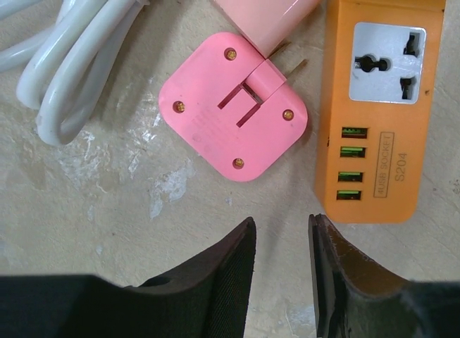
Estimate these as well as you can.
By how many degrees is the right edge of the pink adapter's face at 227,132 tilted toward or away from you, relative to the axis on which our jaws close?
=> away by 5 degrees
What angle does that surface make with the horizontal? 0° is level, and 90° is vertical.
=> 0 degrees
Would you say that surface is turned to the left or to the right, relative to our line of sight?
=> left
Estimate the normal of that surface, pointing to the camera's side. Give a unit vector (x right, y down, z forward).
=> (-0.13, 0.24, -0.96)
